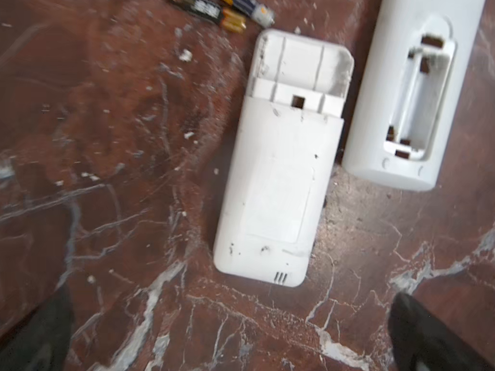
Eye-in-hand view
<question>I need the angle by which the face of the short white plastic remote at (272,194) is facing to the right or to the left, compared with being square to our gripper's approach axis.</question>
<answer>0°</answer>
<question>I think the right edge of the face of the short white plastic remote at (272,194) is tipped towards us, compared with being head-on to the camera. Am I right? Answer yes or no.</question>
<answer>no</answer>
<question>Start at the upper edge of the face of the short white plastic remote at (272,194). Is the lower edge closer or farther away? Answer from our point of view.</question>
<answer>farther away</answer>
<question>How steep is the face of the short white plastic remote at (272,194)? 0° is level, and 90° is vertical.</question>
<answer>0°</answer>
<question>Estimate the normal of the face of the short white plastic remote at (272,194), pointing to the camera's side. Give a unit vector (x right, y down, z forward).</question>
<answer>[0.07, 0.27, -0.96]</answer>
